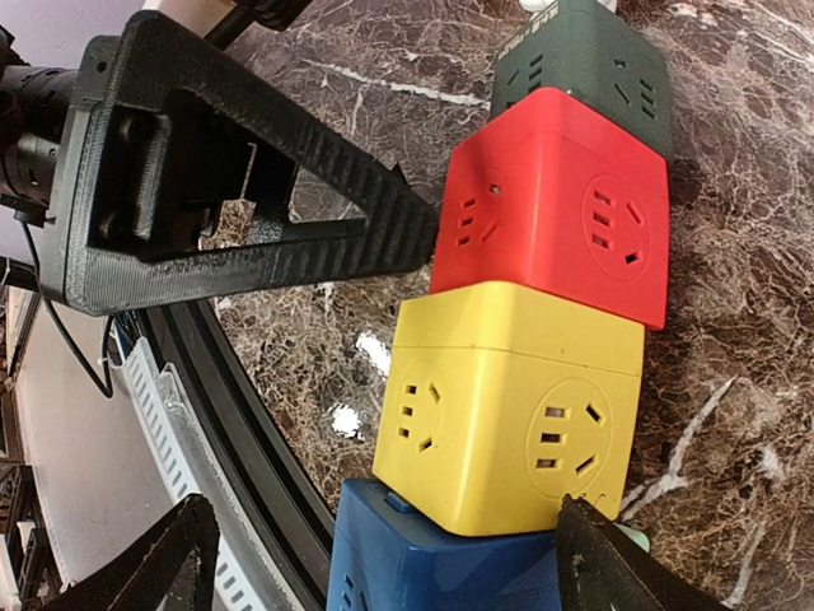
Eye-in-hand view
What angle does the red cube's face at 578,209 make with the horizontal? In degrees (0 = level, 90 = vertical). 50°
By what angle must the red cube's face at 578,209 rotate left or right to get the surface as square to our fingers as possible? Turn it left by 23°
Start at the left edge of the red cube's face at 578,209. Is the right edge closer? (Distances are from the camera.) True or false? False
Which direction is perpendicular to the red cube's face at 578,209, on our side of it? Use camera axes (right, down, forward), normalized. (0.37, -0.05, -0.93)
